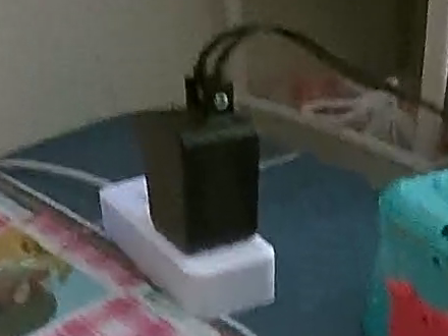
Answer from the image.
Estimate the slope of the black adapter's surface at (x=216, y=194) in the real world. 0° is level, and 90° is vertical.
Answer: 88 degrees
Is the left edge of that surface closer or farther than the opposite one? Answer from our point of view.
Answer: Closer
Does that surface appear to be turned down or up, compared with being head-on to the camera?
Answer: Down
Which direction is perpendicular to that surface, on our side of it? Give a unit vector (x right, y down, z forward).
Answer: [0.42, 0.39, -0.82]
